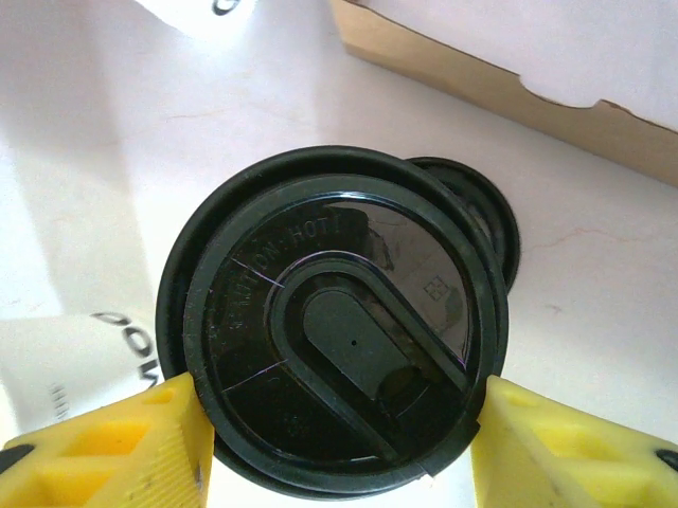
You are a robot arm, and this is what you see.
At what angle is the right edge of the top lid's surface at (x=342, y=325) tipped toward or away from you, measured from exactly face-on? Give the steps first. Normal (right, down, forward): (-0.02, 0.02, -1.00)
Result: 0 degrees
